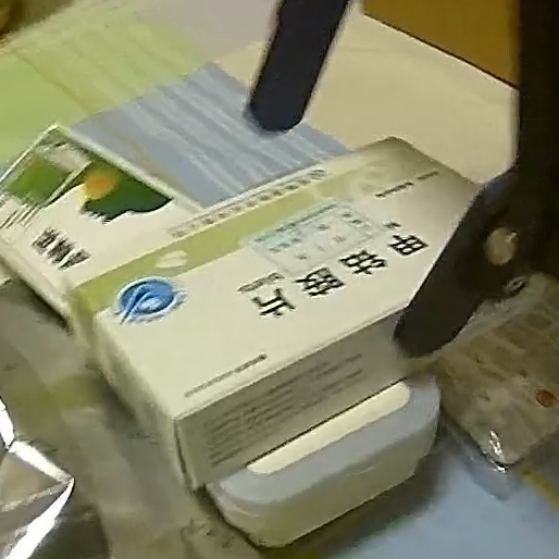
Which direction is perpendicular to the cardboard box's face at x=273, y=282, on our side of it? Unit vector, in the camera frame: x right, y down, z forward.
(-0.06, -0.77, -0.63)
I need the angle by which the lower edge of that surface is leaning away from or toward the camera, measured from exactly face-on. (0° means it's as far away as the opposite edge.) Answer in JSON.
{"direction": "toward", "degrees": 51}
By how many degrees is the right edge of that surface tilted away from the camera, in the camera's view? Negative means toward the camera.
-6
